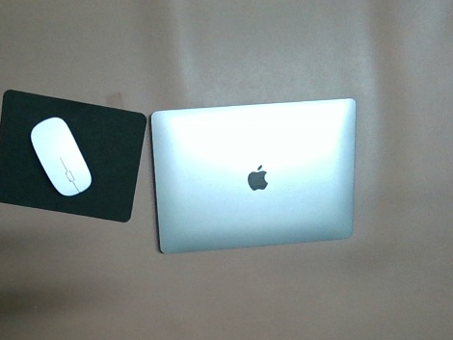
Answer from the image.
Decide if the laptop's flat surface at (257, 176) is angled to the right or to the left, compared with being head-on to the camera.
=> right
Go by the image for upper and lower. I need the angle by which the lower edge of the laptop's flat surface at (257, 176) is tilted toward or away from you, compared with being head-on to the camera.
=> away by 3°
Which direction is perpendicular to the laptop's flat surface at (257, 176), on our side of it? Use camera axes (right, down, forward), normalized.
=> x=0.25, y=0.03, z=-0.97
